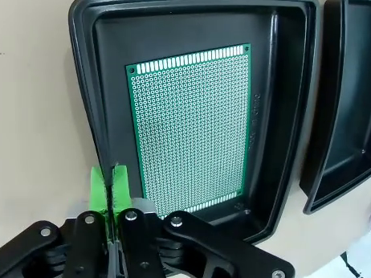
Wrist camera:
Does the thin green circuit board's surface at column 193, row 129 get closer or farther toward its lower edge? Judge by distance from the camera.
farther
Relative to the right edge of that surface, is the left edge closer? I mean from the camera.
yes
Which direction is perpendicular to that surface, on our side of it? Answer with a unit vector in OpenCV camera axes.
[0.42, 0.46, -0.79]
